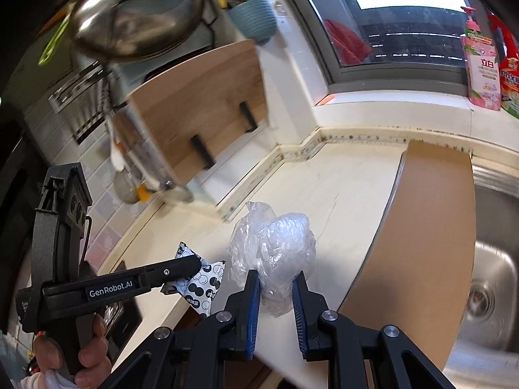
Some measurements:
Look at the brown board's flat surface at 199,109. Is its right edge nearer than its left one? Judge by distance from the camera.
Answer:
No
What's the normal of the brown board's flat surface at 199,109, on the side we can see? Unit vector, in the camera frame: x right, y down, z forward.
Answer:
(0.77, 0.34, -0.54)
